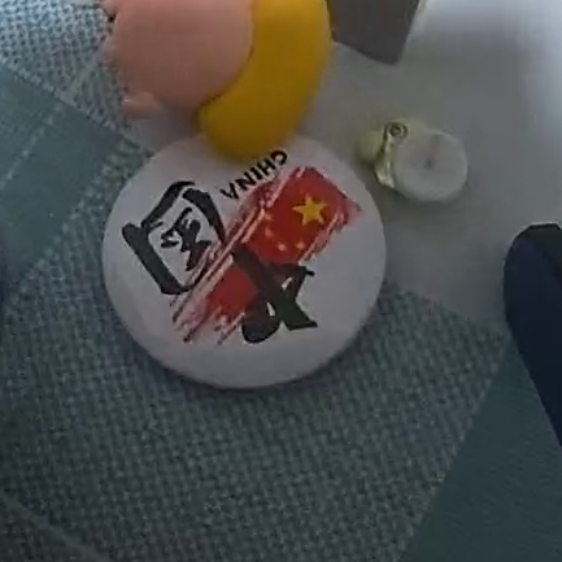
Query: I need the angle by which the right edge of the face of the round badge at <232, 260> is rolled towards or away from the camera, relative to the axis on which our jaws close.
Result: towards by 2°
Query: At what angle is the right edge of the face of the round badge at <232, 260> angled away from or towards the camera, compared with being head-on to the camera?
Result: towards by 3°
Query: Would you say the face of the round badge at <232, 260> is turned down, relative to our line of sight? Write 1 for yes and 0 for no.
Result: 0
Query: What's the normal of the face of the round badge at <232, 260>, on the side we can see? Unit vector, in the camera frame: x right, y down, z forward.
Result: [0.00, -0.31, -0.95]
